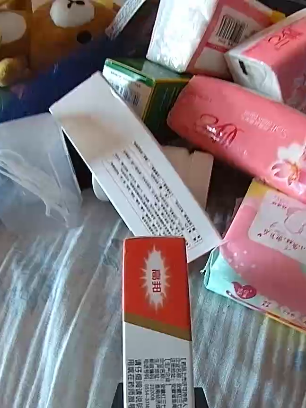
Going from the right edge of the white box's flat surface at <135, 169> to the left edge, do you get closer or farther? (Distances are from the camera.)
farther
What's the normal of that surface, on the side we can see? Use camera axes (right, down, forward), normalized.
x=-0.17, y=0.00, z=-0.99
